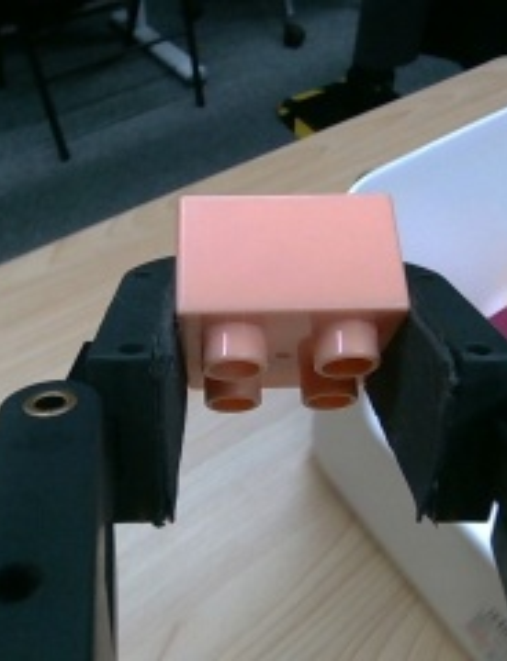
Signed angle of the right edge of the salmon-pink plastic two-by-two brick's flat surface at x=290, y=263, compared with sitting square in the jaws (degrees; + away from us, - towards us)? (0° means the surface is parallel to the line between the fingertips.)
2
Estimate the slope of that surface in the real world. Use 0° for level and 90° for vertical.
16 degrees
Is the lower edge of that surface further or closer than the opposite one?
Closer
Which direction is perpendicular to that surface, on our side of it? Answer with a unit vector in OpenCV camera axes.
(0.05, -0.40, -0.91)
